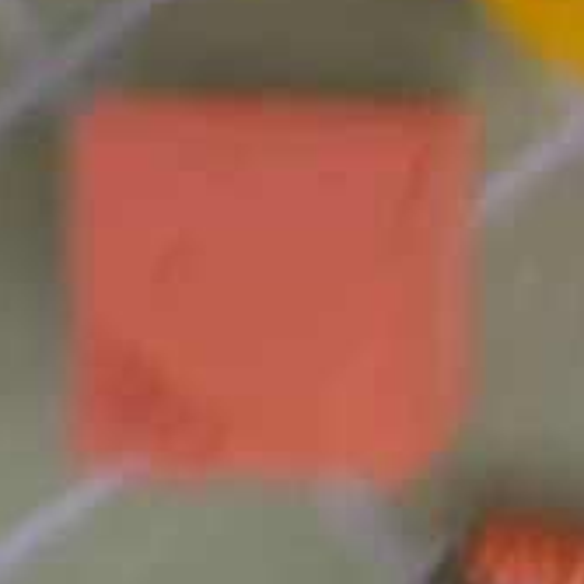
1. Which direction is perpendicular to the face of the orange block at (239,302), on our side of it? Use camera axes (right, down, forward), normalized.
[-0.20, -0.05, -0.98]
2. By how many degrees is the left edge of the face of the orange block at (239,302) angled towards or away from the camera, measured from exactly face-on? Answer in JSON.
{"direction": "away", "degrees": 13}
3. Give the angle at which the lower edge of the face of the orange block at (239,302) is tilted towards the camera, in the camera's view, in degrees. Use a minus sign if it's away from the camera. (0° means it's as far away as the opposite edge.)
3
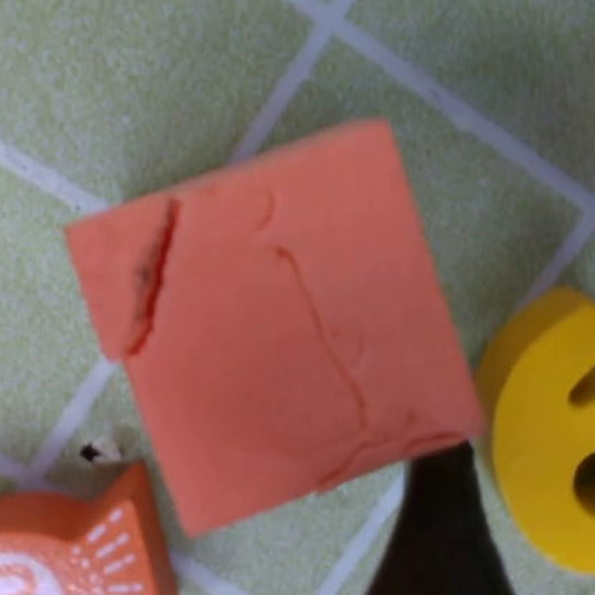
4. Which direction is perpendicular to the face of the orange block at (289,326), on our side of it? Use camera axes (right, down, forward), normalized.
[0.06, 0.12, -0.99]
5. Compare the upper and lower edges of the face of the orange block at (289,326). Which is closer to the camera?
upper
